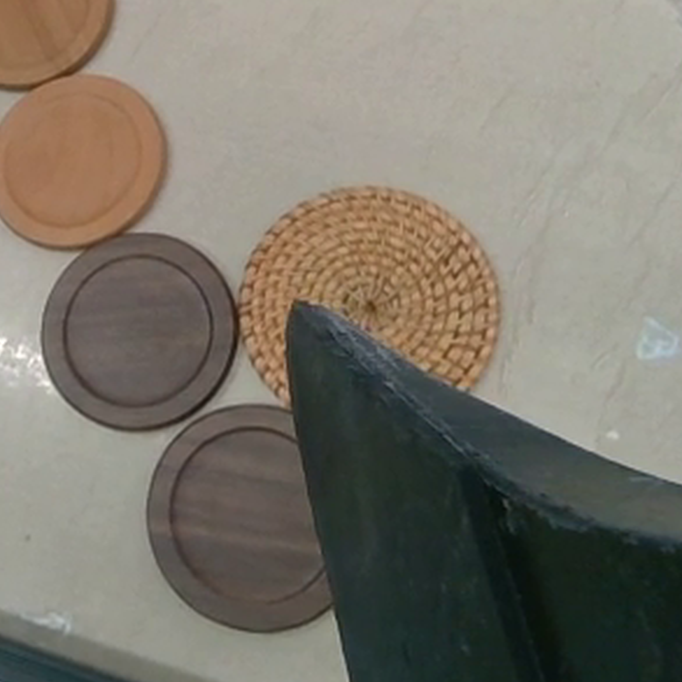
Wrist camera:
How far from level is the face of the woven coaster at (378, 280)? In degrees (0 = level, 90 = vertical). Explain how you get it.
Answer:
Normal (right, down, forward): [0.00, -0.18, -0.98]
Up: [-0.01, -0.19, -0.98]
Result: 1°
